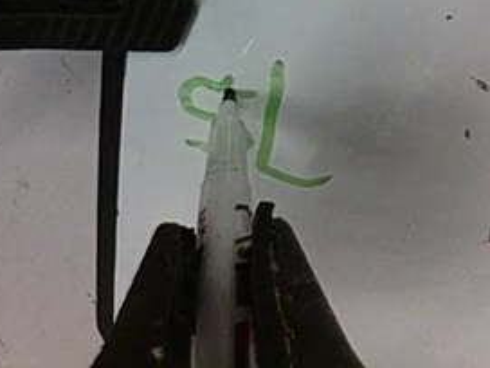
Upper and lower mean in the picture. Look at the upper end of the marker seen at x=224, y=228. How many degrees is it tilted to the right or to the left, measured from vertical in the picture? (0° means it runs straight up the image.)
right by 1 deg
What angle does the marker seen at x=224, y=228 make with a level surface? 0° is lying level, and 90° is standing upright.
34 deg
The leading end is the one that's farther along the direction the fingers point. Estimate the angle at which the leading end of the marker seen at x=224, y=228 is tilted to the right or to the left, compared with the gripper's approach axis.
right by 1 deg
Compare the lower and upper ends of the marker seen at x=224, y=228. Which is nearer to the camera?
lower
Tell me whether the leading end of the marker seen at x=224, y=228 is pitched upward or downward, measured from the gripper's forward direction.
down
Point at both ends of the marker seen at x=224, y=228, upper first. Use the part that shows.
x=227, y=89 and x=221, y=367
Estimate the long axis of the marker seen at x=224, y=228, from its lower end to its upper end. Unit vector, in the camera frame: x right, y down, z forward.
[-0.02, -0.57, 0.82]
